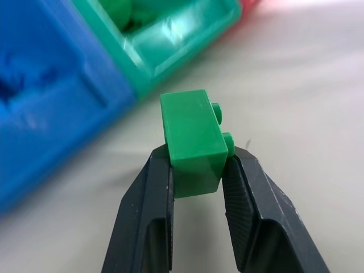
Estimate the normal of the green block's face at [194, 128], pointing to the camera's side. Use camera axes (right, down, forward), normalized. [-0.07, -0.64, -0.76]
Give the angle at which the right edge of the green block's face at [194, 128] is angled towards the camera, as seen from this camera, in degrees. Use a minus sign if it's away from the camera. 2
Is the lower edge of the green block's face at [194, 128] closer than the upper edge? yes
